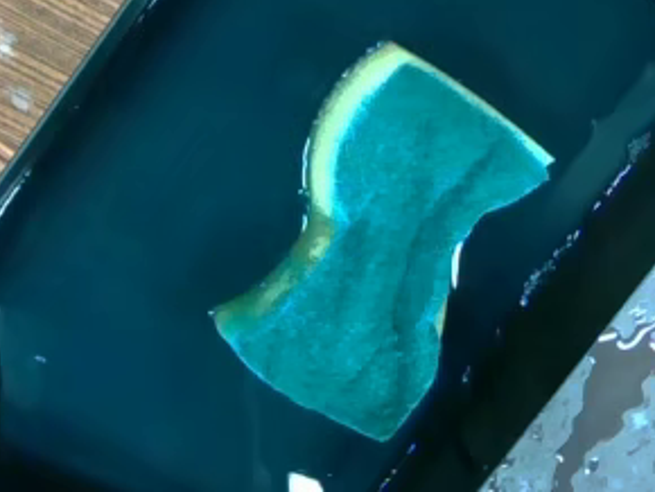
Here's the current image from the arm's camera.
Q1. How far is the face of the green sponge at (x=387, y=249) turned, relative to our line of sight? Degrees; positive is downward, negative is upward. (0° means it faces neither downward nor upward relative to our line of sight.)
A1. 26

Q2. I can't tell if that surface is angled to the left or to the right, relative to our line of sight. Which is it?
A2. right

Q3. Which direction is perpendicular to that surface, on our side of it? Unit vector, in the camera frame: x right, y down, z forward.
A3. (0.17, 0.42, -0.89)

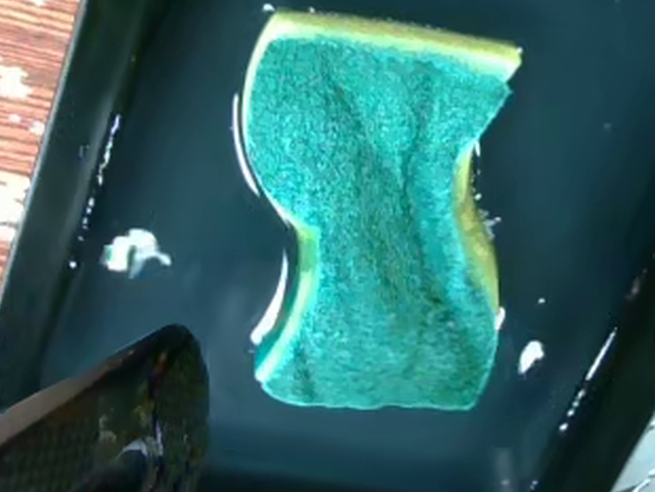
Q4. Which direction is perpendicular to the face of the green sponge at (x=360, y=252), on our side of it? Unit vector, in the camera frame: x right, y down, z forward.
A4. (0.00, 0.48, -0.88)

